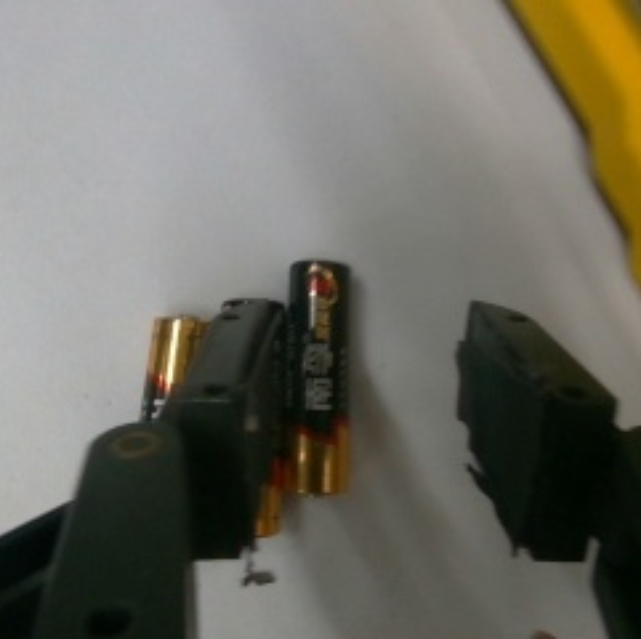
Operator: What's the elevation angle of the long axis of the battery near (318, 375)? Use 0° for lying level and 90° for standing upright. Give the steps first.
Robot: Ends: upper (315, 262); lower (321, 493)
Axis, lower to upper (right, down, forward): (-0.03, -0.99, 0.13)
Up: (0.07, -0.12, -0.99)
Result: 1 degree.
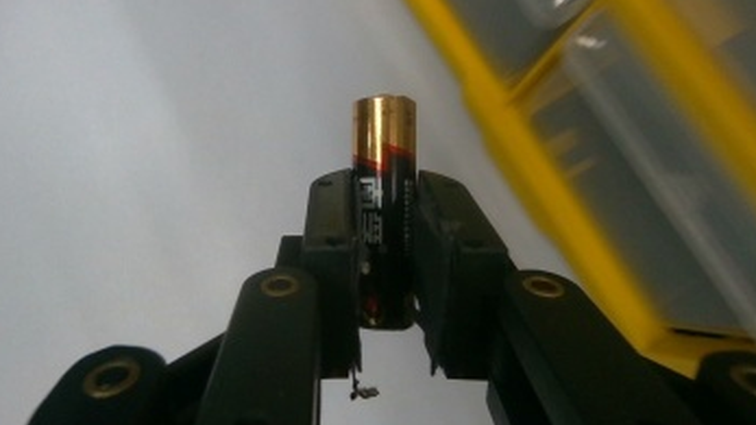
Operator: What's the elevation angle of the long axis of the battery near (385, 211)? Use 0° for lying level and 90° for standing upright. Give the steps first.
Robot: Ends: lower (386, 328); upper (384, 96)
Axis, upper to lower (right, down, forward): (0.01, 1.00, 0.09)
Up: (0.10, -0.16, -0.98)
Result: 14 degrees.
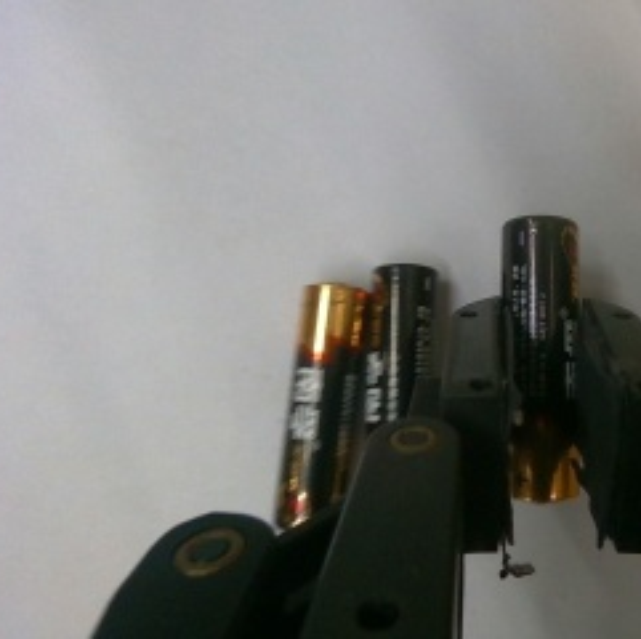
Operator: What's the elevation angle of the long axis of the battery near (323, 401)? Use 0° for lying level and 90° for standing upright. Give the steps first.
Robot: Ends: upper (337, 284); lower (308, 527)
Axis, lower to upper (right, down, forward): (0.12, -0.99, 0.10)
Up: (-0.26, -0.13, -0.96)
Result: 0 degrees.
